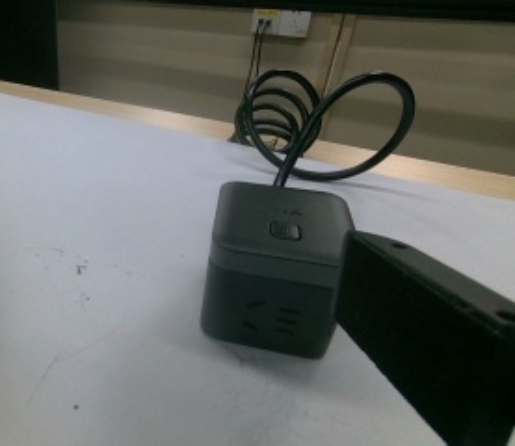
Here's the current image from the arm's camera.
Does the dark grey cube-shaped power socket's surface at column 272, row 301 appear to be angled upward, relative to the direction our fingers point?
no

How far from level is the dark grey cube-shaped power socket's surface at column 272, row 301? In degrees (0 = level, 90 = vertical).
90 degrees

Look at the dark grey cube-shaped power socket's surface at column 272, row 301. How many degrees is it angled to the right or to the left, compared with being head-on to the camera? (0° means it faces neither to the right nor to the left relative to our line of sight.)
1 degree left

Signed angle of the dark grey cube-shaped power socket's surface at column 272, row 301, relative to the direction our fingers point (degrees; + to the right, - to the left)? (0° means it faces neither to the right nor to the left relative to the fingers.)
-17

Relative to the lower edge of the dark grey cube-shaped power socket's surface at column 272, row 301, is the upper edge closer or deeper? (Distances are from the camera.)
closer

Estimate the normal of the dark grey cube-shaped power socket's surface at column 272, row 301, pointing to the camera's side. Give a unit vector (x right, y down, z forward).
[-0.01, 0.54, -0.84]

